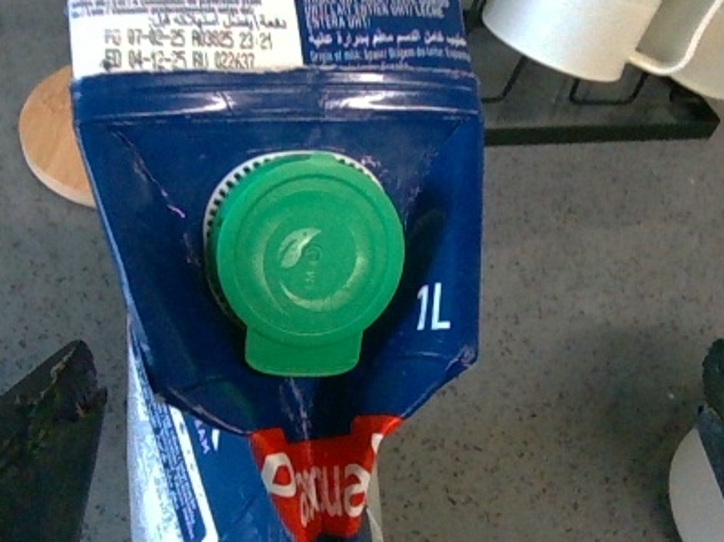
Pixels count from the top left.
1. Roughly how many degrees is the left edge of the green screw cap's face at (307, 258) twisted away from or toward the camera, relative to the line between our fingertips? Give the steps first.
Normal (right, down, forward): [0.26, 0.07, -0.96]
Line between the fingertips: [1.00, 0.02, 0.07]
Result: 11 degrees toward
